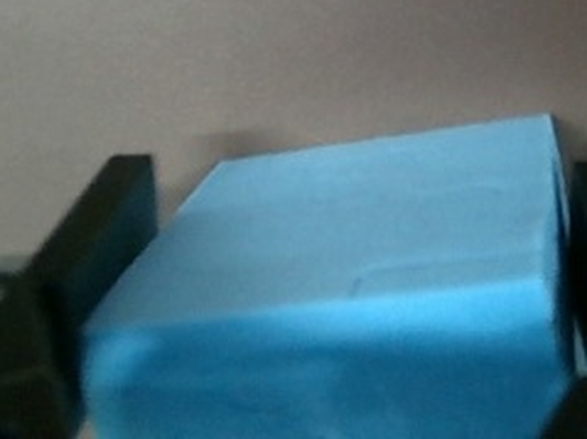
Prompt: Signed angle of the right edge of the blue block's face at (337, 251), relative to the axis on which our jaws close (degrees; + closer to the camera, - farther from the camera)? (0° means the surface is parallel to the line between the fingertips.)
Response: 9

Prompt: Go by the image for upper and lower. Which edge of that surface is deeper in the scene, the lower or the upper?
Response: The upper edge.

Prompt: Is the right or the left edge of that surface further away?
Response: The left edge.

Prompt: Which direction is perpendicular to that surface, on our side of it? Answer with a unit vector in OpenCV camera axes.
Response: x=-0.20, y=-0.90, z=-0.40

